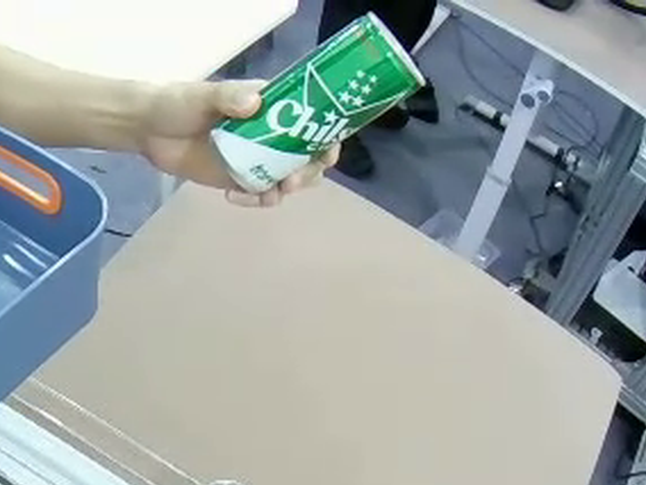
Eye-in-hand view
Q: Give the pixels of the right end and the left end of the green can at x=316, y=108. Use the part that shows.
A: x=401, y=44 and x=230, y=174
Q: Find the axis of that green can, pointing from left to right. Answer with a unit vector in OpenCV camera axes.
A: x=0.74, y=-0.47, z=-0.47
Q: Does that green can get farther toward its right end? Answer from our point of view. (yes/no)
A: No
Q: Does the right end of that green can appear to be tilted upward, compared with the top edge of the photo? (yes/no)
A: Yes
